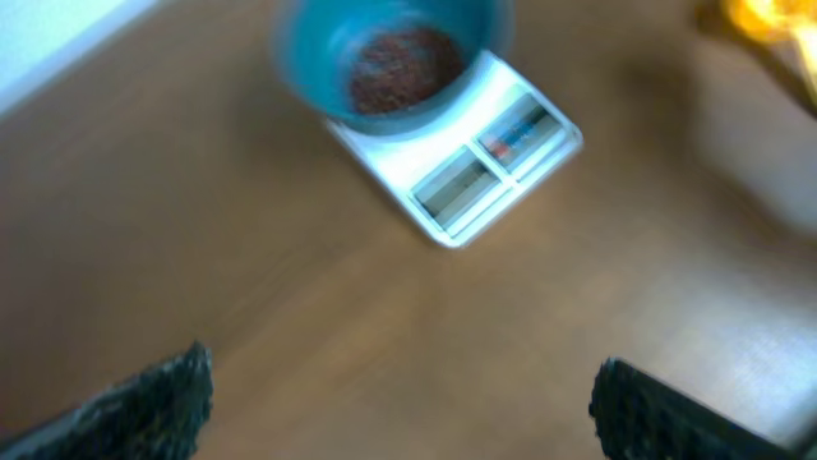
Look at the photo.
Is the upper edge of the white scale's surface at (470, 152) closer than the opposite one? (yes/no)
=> No
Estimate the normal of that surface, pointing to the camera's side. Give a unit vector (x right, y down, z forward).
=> [-0.07, -0.20, -0.98]
